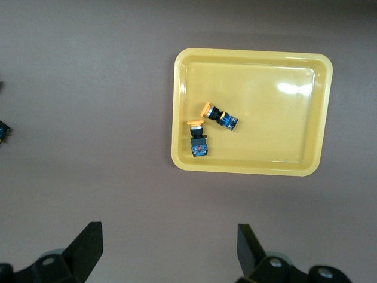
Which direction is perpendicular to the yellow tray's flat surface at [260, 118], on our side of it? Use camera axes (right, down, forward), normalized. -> (-0.03, 0.16, -0.99)
